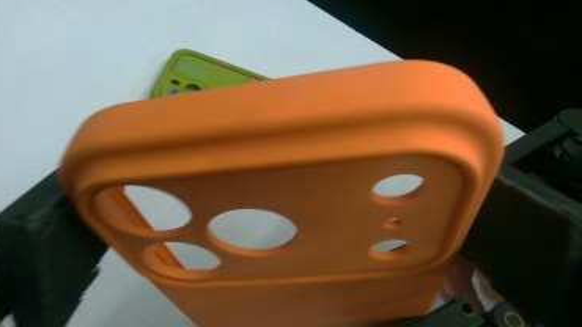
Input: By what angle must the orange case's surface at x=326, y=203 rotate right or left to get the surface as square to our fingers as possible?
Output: turn it right by 2°
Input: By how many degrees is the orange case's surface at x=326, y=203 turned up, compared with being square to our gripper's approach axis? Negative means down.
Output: -26
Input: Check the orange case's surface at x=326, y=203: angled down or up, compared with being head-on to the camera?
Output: down
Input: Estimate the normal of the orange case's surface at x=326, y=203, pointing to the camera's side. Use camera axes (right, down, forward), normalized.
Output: [0.05, 0.74, -0.67]
